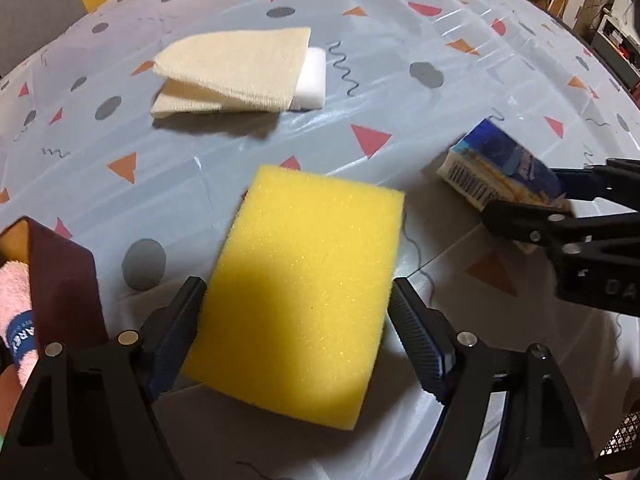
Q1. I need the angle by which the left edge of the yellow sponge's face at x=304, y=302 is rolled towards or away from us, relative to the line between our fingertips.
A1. Away from us by 4 degrees.

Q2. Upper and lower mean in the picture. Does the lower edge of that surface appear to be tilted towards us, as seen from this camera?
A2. Yes.

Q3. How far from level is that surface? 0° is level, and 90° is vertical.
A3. 3 degrees.

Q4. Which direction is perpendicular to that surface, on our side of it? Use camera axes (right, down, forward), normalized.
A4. [0.02, -0.38, -0.92]

